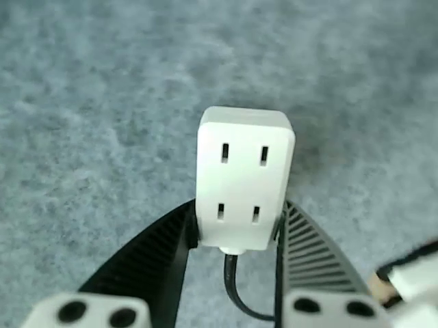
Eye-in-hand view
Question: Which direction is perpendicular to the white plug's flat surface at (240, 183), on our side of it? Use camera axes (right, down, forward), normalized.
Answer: x=-0.06, y=0.50, z=-0.86

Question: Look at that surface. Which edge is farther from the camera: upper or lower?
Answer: the lower edge

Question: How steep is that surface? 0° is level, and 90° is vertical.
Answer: 12°

